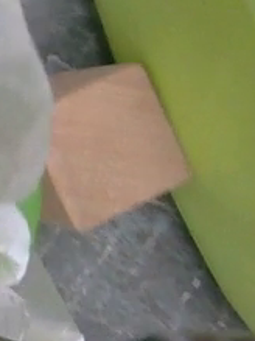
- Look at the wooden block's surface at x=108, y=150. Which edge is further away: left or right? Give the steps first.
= Normal (right, down, forward): x=0.58, y=0.07, z=-0.82
Result: right
